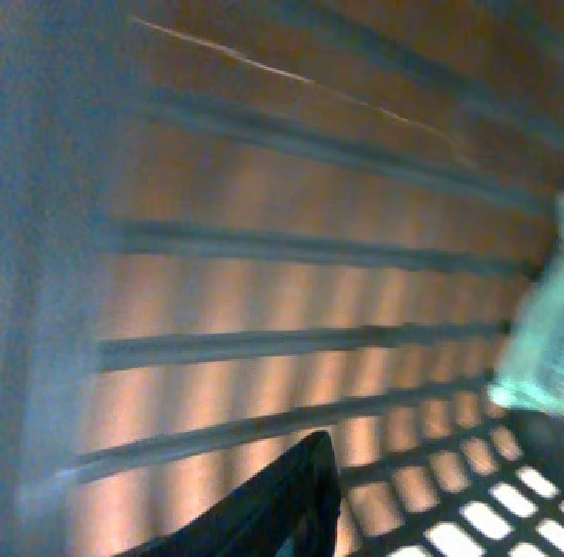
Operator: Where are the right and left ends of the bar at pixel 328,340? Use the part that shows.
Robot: 509,328 and 99,355
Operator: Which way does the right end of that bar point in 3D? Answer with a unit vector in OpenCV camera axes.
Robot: (0.89, 0.03, 0.46)
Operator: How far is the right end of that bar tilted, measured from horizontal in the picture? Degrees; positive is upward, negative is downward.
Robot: 4
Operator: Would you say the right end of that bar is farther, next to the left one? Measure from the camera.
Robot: Yes.
